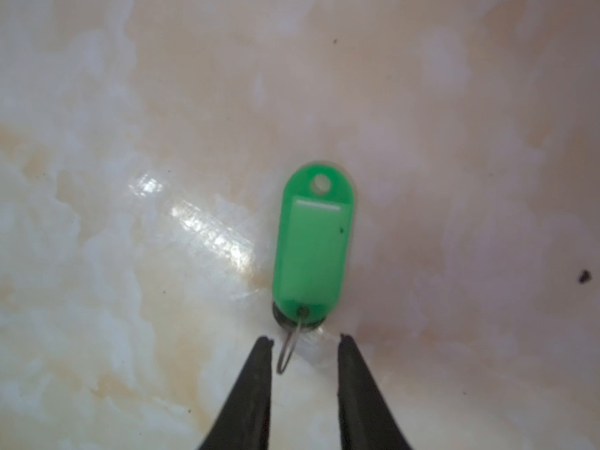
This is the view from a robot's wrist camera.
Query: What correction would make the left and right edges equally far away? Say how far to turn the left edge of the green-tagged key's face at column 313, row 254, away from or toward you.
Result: 0°
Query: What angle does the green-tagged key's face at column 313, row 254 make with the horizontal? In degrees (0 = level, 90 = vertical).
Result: 4°
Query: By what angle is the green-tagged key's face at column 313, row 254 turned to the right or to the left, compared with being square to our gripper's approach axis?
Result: Left by 2°
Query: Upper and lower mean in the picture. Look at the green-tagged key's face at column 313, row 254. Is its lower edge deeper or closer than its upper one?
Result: Deeper
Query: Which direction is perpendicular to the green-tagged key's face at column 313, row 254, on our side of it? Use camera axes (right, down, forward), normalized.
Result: (-0.04, 0.29, -0.95)
